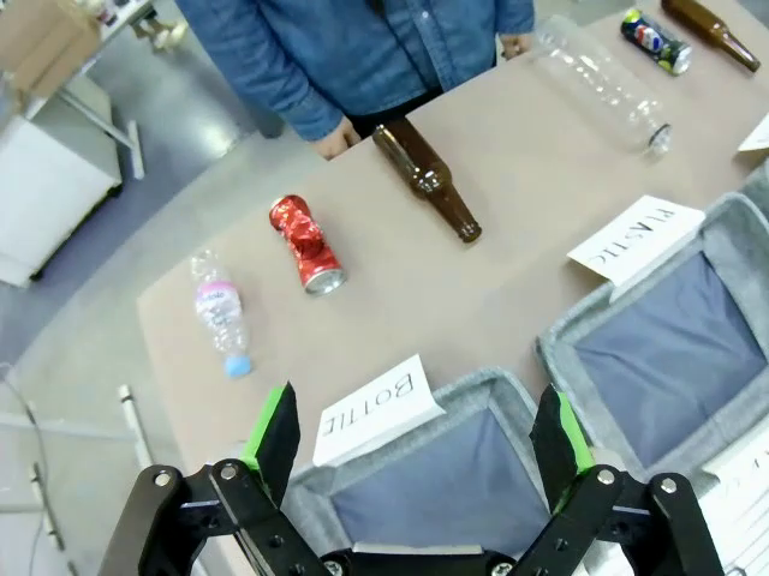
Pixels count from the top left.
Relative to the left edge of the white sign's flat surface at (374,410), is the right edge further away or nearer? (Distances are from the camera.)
nearer
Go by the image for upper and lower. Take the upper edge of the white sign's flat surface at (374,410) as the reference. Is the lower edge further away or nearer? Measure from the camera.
nearer
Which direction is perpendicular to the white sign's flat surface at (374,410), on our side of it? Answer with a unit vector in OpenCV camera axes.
[-0.54, -0.80, -0.28]
